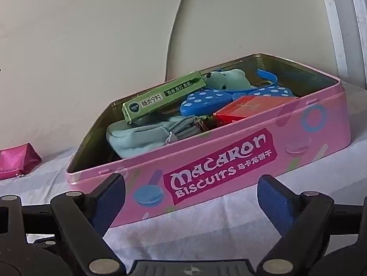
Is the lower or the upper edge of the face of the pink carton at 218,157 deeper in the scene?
the lower edge
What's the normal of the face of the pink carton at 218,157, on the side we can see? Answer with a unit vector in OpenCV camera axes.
[0.06, 0.37, -0.93]
